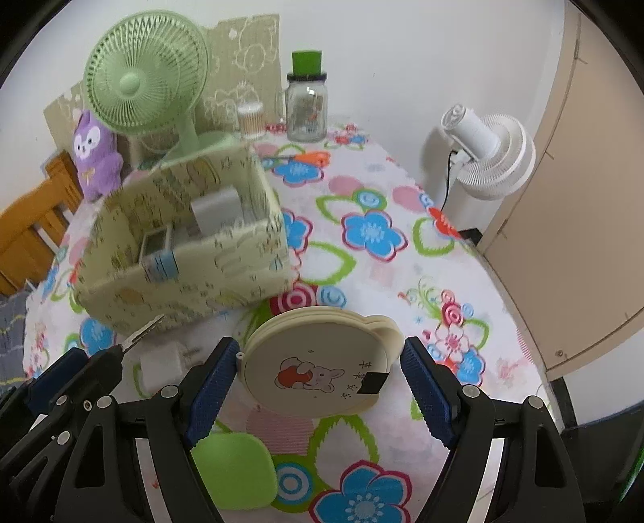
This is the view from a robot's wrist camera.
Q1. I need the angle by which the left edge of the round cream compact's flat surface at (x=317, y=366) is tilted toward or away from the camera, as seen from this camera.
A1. toward the camera by 6°

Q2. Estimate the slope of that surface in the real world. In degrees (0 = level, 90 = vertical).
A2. 54°

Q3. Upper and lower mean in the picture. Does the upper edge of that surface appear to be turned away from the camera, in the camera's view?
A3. no

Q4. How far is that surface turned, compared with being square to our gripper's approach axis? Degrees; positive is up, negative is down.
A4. -5

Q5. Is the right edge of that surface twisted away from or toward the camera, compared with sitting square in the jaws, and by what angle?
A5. away from the camera by 5°

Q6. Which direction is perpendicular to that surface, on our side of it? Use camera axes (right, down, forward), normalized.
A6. [0.10, 0.29, -0.95]

